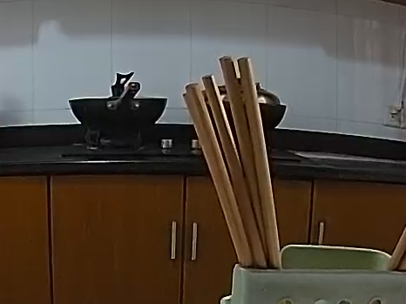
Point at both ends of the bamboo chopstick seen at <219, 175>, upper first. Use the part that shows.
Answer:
<190, 84> and <247, 267>
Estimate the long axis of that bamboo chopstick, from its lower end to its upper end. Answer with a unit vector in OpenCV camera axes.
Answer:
(-0.28, -0.89, -0.37)
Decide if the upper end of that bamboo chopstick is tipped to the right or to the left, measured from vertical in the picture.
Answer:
left
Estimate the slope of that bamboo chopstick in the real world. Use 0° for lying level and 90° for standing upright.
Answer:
63 degrees
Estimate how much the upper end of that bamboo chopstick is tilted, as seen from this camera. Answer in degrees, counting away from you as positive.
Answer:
-25
